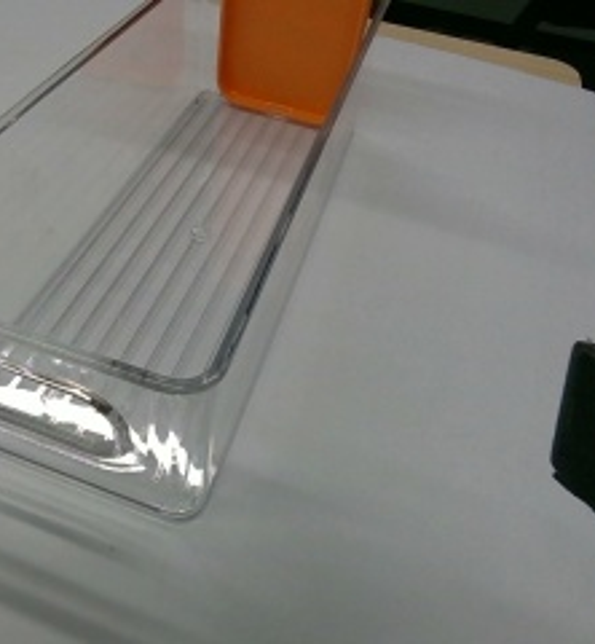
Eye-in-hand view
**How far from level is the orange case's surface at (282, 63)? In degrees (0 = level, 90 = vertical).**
89°

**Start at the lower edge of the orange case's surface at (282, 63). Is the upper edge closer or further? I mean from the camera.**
closer

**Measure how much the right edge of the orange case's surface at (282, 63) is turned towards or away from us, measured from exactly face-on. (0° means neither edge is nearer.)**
towards by 17°

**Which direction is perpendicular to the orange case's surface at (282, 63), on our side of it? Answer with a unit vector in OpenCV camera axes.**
(-0.26, 0.70, -0.67)

